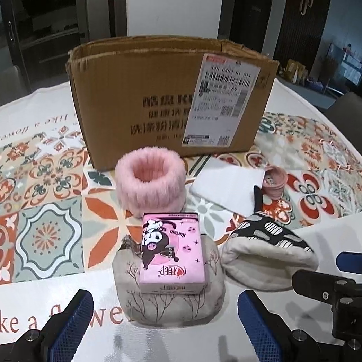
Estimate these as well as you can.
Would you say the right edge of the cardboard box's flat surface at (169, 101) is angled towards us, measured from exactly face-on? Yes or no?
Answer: No.
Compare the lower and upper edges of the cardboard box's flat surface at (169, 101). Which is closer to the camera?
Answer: Upper.
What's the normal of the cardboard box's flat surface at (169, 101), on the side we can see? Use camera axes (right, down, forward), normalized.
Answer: x=0.30, y=0.71, z=-0.64
